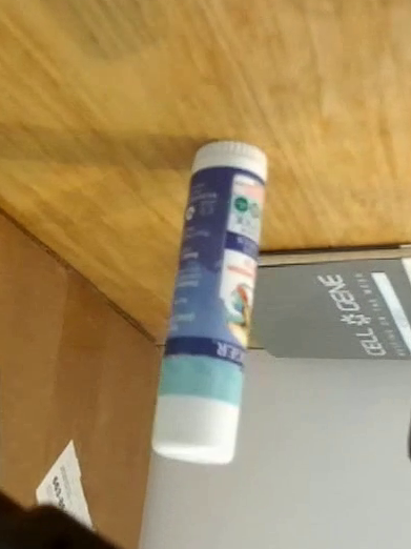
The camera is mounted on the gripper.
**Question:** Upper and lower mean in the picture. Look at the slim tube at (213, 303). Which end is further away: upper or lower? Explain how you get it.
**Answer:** Ends: upper (231, 142); lower (196, 463)
Axis, lower to upper (right, down, forward): (0.10, -0.94, 0.33)
Result: upper

